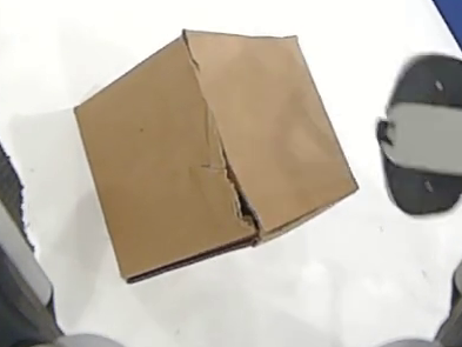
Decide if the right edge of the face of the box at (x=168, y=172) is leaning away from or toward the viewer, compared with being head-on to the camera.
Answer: Toward the viewer.
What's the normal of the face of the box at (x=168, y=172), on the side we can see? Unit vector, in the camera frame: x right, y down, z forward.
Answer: x=-0.57, y=0.17, z=-0.80
